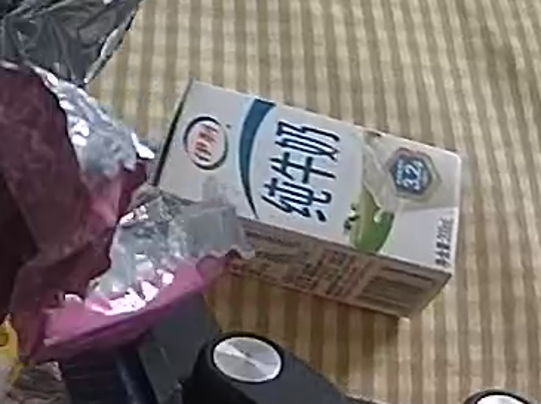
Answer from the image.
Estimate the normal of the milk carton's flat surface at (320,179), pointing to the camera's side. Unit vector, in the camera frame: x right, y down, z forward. (0.26, -0.50, -0.83)
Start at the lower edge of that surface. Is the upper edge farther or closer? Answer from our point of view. Farther
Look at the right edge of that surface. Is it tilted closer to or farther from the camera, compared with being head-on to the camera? Farther
